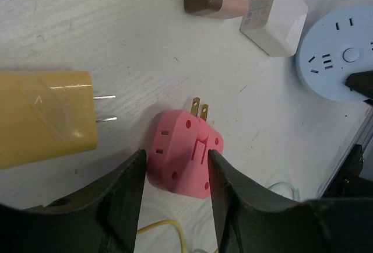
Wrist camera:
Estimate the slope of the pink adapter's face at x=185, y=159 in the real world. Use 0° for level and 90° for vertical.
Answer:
10 deg.
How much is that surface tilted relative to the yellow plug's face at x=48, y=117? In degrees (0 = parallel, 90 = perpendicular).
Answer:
8 deg.
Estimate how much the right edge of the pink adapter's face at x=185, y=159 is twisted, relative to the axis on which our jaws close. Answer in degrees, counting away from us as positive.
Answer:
46
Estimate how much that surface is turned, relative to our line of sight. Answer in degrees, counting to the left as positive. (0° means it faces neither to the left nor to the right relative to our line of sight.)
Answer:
-47
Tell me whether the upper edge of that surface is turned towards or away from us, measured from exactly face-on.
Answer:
Towards.
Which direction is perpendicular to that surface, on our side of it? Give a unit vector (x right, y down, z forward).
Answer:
[0.72, 0.09, -0.69]
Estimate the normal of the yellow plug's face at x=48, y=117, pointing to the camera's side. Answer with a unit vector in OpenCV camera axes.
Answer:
[0.62, 0.15, -0.77]
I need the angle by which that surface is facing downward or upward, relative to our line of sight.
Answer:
7 deg down.
